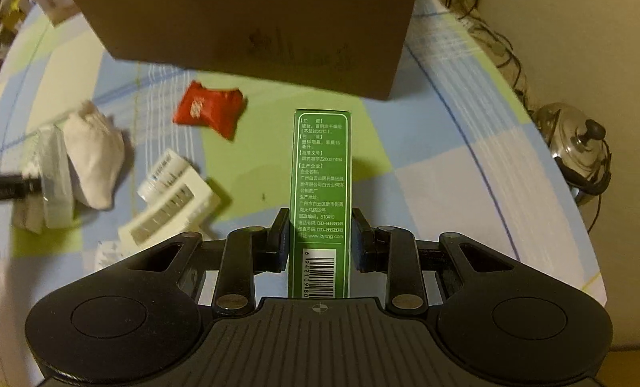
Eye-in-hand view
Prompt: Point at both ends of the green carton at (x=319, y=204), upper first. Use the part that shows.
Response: (x=322, y=109) and (x=317, y=298)

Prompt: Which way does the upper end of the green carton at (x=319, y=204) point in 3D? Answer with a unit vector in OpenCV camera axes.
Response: (0.03, -0.99, 0.16)

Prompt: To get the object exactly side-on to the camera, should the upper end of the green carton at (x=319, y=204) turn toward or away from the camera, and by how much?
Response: Turn it toward the camera by 8 degrees.

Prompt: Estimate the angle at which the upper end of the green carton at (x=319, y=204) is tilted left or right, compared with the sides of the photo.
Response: Right by 2 degrees.

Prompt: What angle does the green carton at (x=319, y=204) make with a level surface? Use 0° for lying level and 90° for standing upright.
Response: 10 degrees.

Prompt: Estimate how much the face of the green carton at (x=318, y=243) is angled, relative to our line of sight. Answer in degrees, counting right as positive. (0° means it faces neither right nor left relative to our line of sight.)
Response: 0

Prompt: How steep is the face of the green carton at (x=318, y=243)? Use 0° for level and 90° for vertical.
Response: 12 degrees.

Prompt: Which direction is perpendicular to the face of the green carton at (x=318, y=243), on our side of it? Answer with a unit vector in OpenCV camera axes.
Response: (0.00, -0.11, -0.99)

